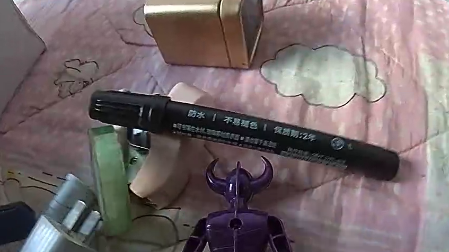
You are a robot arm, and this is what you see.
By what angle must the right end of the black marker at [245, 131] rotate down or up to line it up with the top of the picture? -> turn it 12 degrees up
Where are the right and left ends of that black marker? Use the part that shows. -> [398, 168] and [90, 102]
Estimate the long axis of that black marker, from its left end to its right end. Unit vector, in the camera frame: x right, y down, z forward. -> (0.98, 0.20, -0.04)
